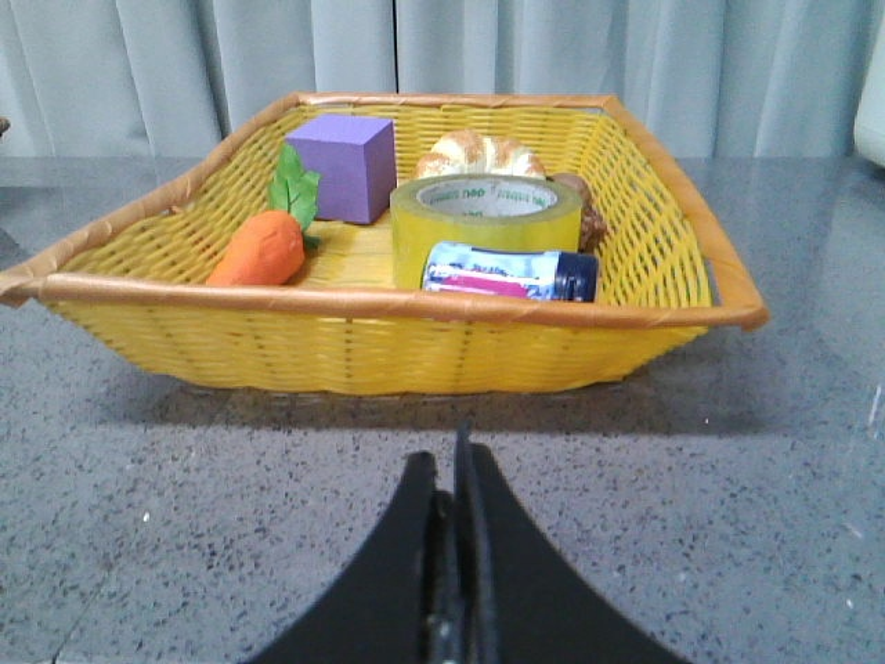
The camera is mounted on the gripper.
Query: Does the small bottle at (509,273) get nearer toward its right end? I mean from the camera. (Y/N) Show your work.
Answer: Ends: right (596,282); left (424,265)
Axis, left to right (right, down, forward): [0.96, 0.12, -0.25]
Result: Y
